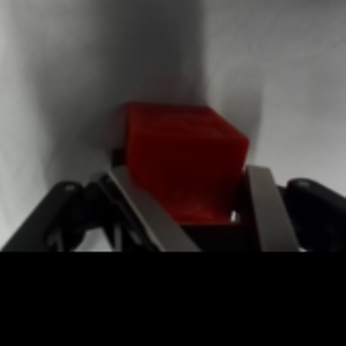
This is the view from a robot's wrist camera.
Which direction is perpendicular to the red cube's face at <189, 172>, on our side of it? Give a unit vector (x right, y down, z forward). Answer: [0.18, 0.40, -0.90]
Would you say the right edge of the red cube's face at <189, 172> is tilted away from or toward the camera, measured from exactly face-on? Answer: away
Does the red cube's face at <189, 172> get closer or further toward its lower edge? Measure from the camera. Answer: further
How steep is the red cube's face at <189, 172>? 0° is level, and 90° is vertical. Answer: 6°
